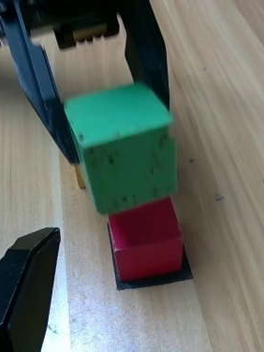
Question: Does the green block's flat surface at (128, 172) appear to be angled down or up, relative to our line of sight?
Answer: Down.

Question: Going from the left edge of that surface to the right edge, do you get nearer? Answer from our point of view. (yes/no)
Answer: No.

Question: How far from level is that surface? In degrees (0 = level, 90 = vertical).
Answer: 79°.

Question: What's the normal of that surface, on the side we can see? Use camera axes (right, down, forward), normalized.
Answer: x=0.30, y=0.54, z=-0.79

